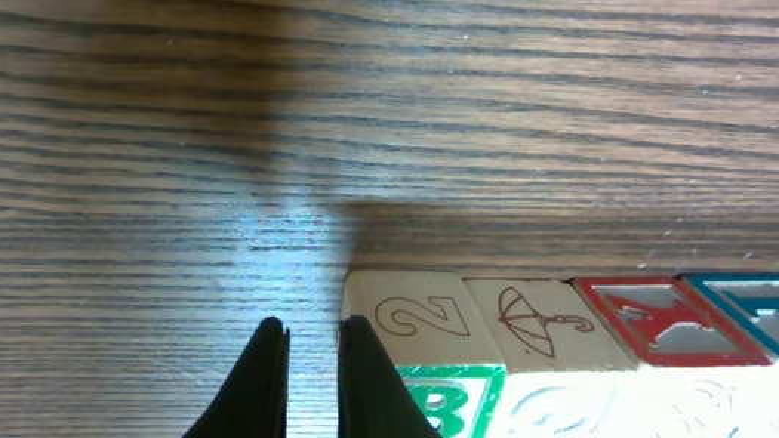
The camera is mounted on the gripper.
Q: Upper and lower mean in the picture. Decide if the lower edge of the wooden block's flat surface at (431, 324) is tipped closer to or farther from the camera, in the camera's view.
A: Closer to the camera.
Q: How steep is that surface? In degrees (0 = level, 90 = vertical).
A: 90°.
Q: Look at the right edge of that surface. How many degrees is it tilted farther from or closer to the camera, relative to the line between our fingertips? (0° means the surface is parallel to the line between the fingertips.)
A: 2° farther from the camera.
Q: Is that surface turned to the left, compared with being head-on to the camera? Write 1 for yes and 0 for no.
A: 0
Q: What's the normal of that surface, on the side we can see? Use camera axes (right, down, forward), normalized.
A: x=0.13, y=-0.84, z=-0.52
